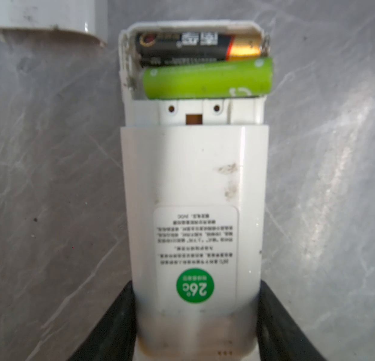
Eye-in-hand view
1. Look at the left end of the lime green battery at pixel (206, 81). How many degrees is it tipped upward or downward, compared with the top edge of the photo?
Down by 3°
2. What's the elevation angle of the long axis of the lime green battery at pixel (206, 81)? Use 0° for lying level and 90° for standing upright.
3°
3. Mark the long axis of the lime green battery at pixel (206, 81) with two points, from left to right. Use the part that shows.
(143, 85) and (272, 77)
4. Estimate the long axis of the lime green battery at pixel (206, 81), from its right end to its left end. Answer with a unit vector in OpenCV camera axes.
[-0.99, 0.01, 0.15]
